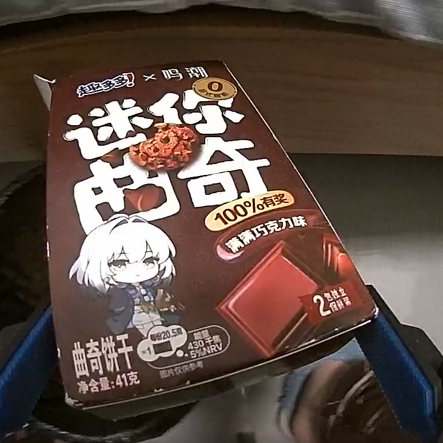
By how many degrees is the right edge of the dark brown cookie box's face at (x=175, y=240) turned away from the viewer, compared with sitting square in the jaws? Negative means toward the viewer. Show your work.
Normal (right, down, forward): x=0.06, y=-0.58, z=-0.81
Line between the fingertips: x=1.00, y=0.00, z=0.02
Result: 2

